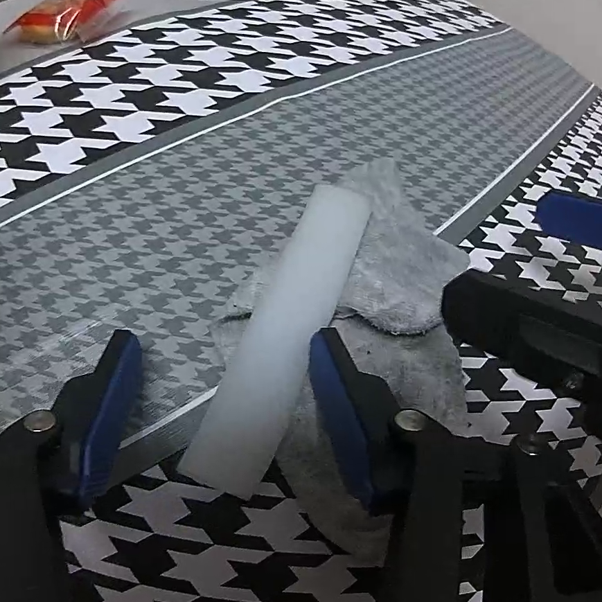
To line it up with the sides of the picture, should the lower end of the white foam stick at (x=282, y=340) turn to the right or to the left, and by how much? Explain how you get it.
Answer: Ends: lower (x=211, y=487); upper (x=343, y=188)
Result: turn it right by 24 degrees
